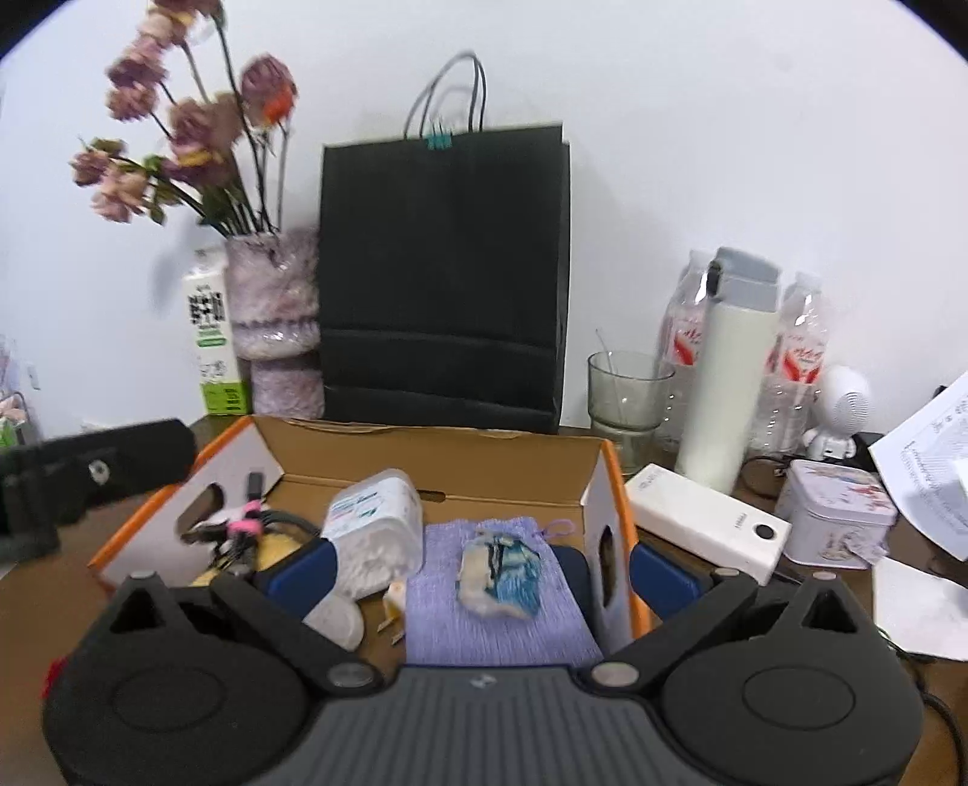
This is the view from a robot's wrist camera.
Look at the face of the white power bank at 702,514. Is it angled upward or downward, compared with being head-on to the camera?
Up

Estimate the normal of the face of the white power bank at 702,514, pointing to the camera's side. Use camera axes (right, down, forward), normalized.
x=-0.05, y=-0.90, z=-0.44

